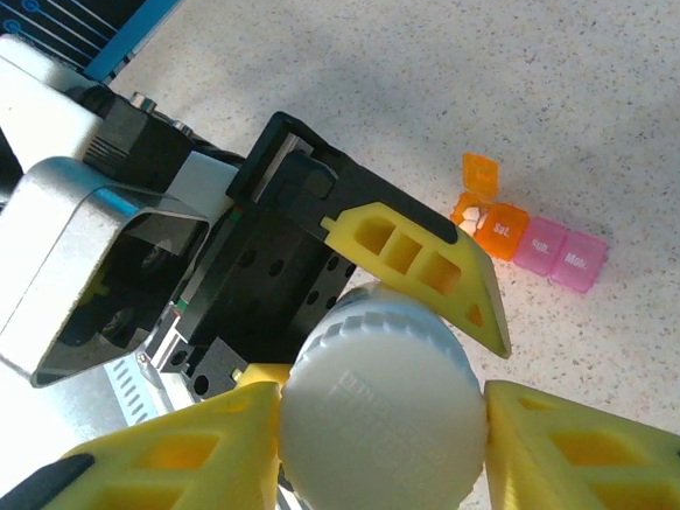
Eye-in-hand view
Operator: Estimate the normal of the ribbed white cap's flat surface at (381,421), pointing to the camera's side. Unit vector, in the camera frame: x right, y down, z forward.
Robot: (-0.11, 0.05, -0.99)
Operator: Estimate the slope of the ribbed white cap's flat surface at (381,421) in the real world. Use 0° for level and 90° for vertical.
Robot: 24°
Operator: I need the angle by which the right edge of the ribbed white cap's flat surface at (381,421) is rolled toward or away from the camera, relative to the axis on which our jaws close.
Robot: 2° toward the camera
